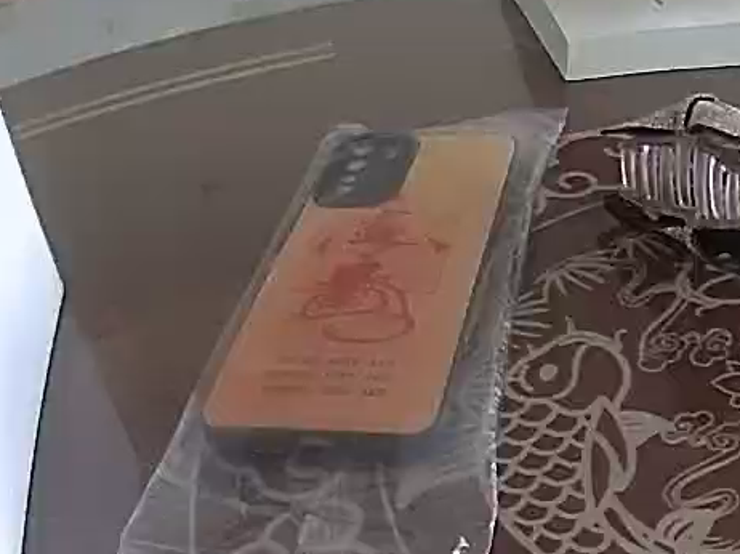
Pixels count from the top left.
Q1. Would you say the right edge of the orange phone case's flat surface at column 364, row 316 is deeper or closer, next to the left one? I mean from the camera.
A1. closer

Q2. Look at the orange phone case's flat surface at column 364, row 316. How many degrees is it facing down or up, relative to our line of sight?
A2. 50 degrees up

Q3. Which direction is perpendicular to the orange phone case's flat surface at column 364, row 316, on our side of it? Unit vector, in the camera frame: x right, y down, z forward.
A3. (-0.14, -0.78, -0.61)

